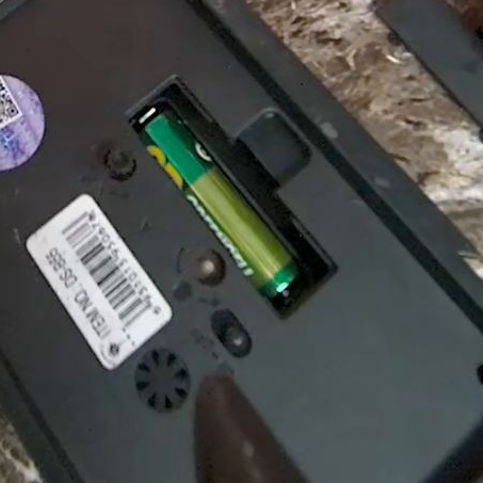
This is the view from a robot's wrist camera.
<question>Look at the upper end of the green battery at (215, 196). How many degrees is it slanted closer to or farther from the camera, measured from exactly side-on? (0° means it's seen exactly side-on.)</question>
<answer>Farther from the camera by 6 degrees.</answer>
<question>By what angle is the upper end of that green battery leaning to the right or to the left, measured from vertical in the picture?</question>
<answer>To the left by 38 degrees.</answer>
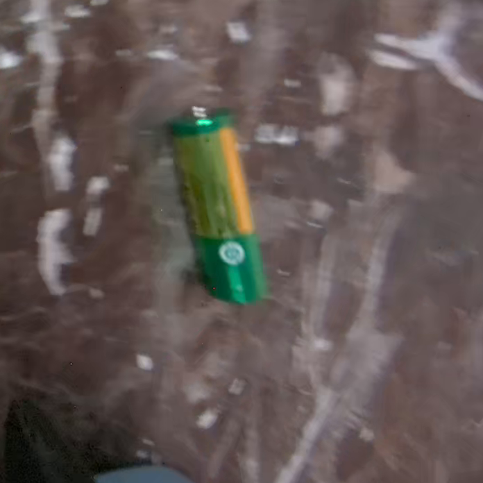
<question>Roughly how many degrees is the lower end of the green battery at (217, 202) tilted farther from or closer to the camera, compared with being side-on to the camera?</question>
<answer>Farther from the camera by 19 degrees.</answer>
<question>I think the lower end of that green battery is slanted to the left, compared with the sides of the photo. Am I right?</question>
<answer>No.</answer>
